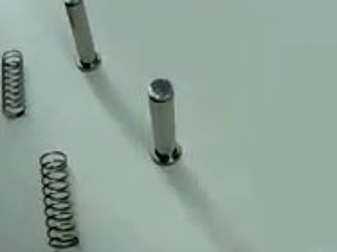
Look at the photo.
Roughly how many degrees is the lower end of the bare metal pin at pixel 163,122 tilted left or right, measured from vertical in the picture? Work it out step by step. Ends: lower 167,164; upper 159,79
Result: 5 deg right.
